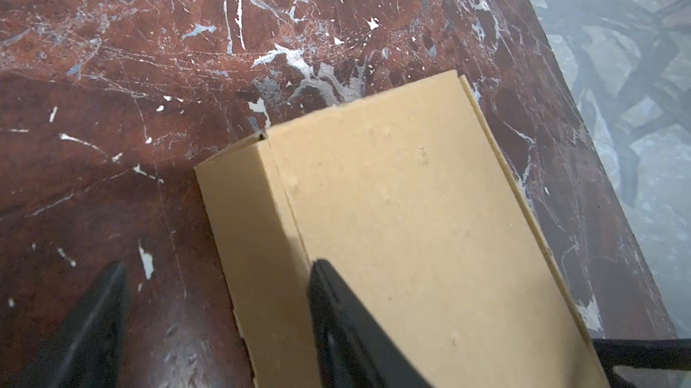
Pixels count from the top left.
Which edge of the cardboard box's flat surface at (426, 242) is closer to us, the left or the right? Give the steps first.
Normal (right, down, forward): (0.74, -0.11, -0.67)
Result: left
